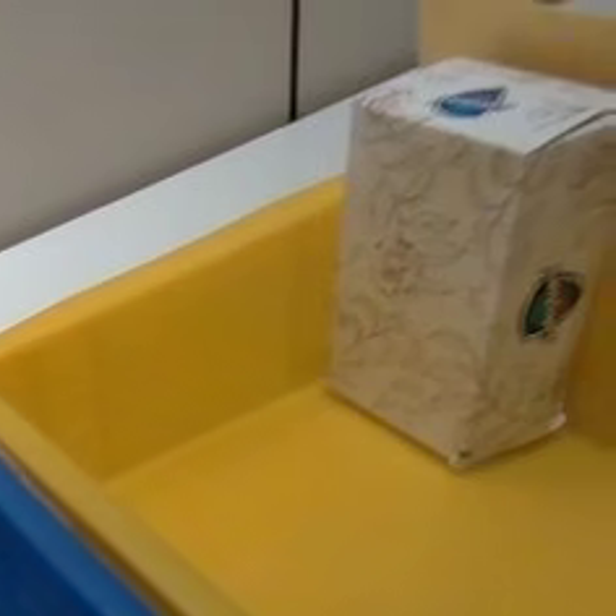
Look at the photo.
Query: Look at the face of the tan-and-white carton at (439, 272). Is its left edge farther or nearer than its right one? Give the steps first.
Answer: Normal (right, down, forward): x=-0.74, y=0.36, z=-0.57
Result: farther
